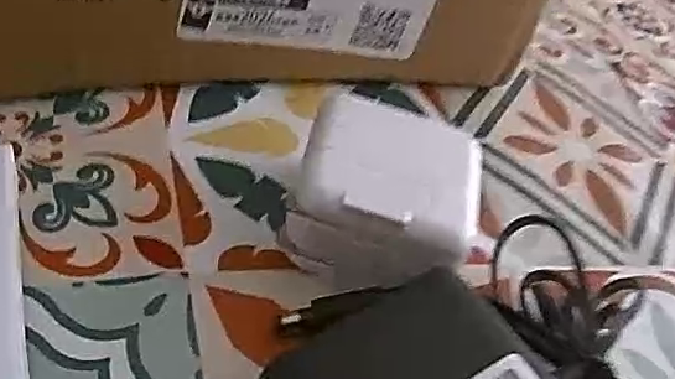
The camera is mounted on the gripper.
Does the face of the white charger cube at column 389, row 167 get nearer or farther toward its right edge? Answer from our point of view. farther
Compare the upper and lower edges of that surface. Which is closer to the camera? the lower edge
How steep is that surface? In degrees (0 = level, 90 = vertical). 3 degrees
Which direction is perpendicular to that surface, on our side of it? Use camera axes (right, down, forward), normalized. x=0.25, y=-0.67, z=-0.70
